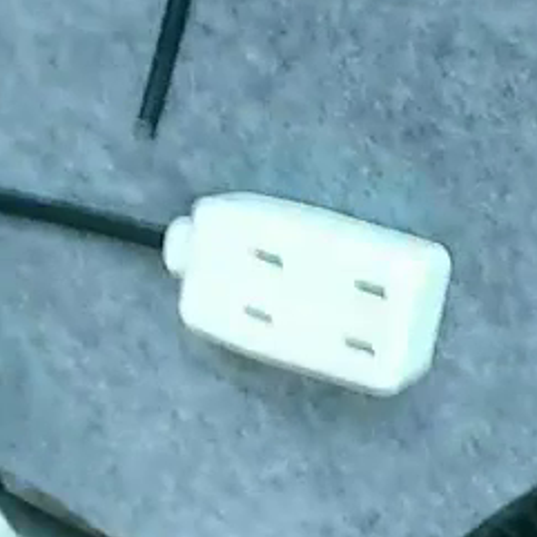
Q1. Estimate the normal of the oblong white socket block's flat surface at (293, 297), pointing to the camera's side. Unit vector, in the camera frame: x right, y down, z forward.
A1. (-0.46, 0.18, -0.87)

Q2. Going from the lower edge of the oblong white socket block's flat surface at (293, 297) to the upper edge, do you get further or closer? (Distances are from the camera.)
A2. Closer.

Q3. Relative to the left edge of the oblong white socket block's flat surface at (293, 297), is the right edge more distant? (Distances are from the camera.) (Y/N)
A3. N

